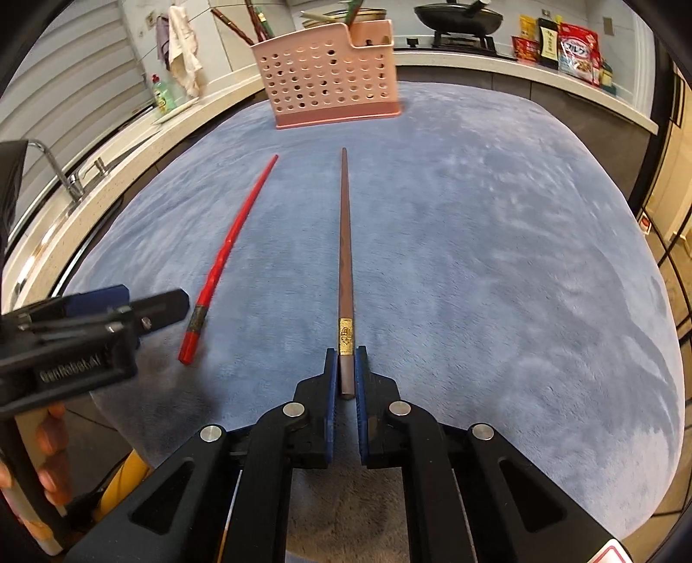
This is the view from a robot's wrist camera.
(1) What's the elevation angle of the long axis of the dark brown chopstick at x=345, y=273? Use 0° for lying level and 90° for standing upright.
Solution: 1°
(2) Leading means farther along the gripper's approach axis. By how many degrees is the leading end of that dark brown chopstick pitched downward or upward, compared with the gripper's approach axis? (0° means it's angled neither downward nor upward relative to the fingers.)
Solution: Upward by 39°
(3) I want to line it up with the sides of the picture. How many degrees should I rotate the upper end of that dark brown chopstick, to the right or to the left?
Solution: Turn it to the right by 1°
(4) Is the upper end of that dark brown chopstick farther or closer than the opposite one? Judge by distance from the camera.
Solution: Farther
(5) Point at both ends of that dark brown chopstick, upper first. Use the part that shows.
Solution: x=344, y=147 and x=347, y=398
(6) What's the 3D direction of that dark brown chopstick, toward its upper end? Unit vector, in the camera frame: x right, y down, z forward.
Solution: x=-0.01, y=-0.79, z=0.61
